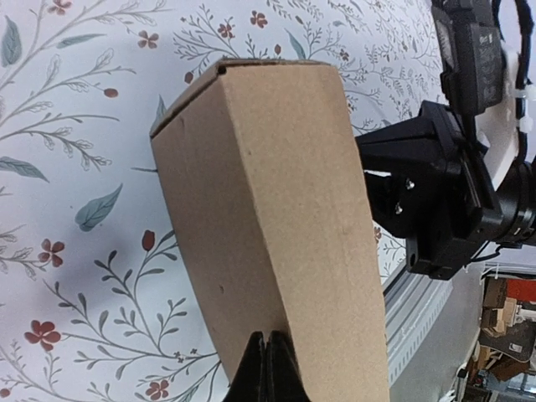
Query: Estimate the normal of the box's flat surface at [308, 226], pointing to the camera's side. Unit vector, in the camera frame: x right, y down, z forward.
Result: x=0.46, y=-0.01, z=-0.89
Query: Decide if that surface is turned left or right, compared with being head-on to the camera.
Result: right
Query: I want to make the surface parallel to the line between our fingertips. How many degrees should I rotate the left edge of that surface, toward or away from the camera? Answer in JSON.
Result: {"turn": "away", "degrees": 27}
